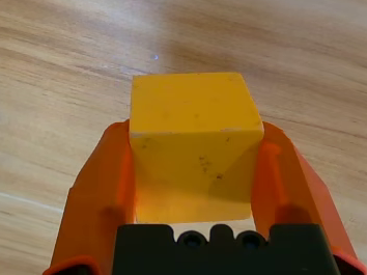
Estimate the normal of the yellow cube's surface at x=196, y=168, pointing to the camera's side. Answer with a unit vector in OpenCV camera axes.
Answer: (0.04, 0.64, -0.76)
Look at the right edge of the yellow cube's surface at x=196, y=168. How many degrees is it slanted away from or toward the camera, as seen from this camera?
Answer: Away by 5°
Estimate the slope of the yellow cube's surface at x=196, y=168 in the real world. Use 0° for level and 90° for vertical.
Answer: 11°
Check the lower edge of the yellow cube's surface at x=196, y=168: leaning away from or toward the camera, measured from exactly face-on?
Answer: Away
